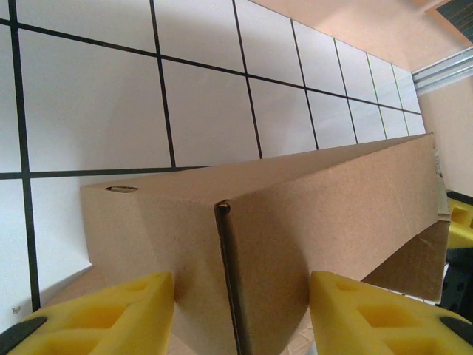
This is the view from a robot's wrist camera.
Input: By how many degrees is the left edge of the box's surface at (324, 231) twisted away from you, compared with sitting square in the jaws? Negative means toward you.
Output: -41
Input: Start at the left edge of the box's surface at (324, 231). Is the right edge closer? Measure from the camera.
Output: no
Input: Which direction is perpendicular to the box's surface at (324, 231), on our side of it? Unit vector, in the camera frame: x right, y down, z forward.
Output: [0.65, -0.08, -0.75]
